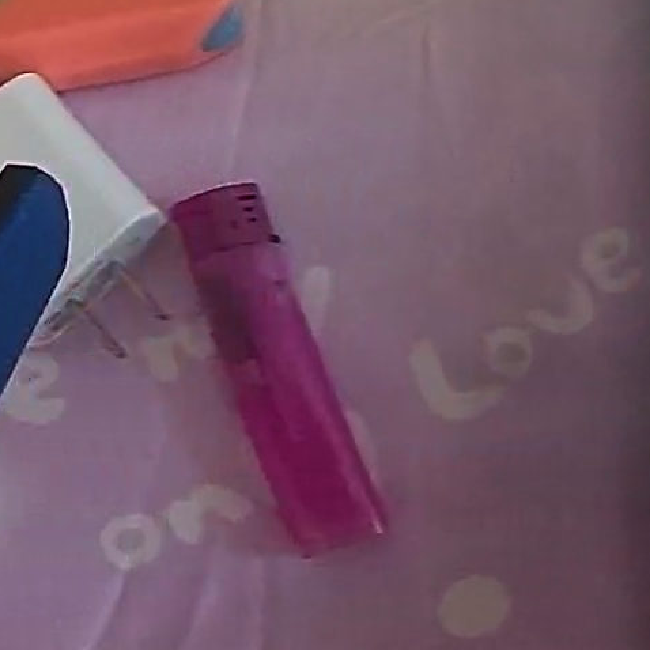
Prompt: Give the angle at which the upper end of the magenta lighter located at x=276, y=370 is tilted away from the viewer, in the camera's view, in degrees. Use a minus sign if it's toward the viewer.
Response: 3

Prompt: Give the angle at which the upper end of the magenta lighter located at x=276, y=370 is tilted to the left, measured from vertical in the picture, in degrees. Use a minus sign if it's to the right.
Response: 22

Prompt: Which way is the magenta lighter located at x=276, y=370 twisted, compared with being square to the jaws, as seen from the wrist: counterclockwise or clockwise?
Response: Counterclockwise

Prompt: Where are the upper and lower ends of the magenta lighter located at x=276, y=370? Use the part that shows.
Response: x=210, y=189 and x=351, y=545

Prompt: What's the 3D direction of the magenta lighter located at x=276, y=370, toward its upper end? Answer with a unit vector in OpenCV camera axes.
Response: (-0.36, -0.93, 0.07)

